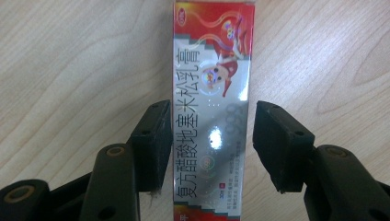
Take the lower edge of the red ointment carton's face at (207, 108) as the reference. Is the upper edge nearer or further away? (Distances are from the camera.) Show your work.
Normal (right, down, forward): (0.01, 0.19, -0.98)
Result: Nearer
